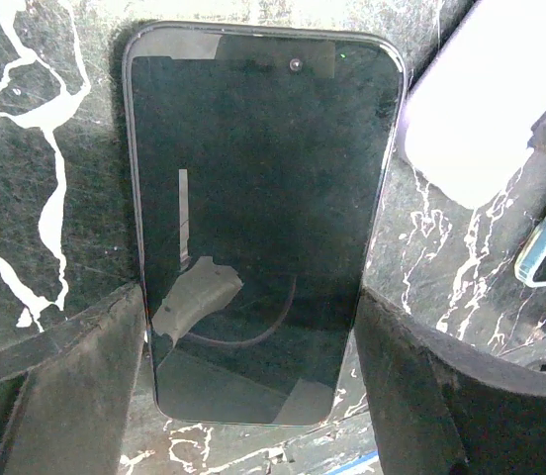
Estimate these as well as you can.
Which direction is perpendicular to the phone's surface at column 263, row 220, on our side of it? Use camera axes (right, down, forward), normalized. (0.04, 0.50, -0.86)
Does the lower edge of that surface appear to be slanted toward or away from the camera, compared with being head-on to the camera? Away from the camera
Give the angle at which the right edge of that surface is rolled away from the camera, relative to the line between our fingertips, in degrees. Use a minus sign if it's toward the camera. 0
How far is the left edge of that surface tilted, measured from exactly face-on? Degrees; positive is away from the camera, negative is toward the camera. -1
